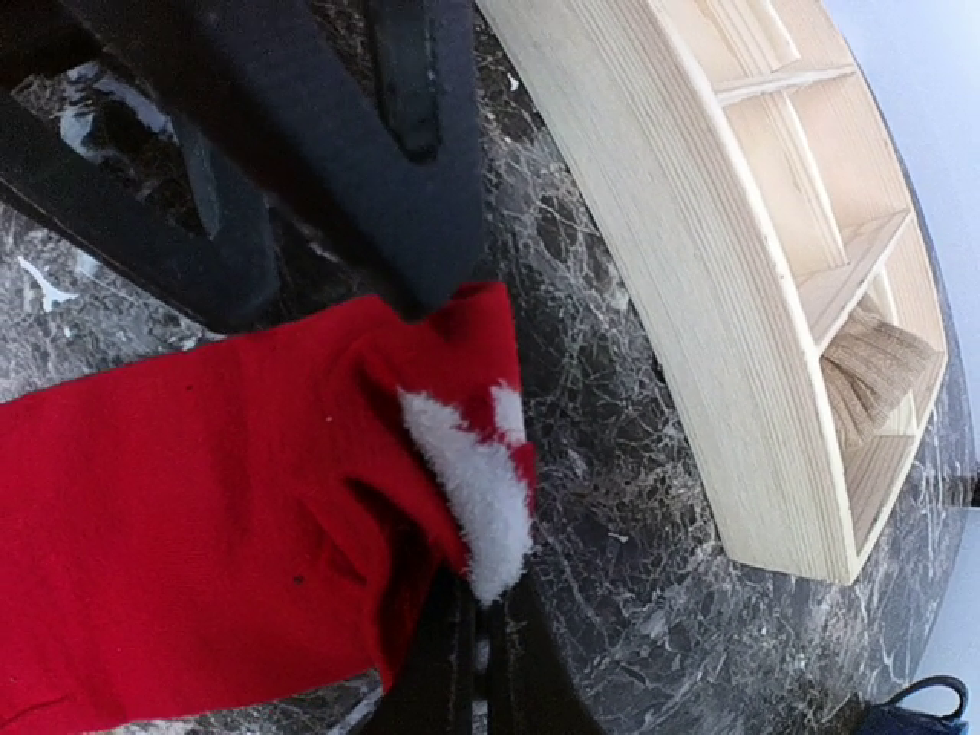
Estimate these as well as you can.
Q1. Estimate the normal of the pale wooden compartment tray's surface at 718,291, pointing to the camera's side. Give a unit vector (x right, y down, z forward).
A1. (-0.75, 0.48, -0.46)

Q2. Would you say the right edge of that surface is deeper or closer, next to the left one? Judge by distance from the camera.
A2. Closer

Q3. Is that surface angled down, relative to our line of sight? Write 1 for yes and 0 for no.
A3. 1

